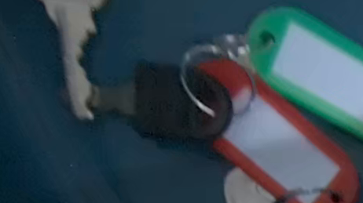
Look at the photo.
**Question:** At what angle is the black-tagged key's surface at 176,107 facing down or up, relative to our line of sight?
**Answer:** up by 24°

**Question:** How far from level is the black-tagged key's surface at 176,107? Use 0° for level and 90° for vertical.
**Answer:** 8°

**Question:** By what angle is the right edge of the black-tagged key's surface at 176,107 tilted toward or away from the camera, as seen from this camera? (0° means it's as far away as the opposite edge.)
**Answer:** toward by 31°

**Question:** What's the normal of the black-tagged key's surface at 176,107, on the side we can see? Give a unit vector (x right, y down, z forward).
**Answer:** (-0.47, -0.37, -0.80)

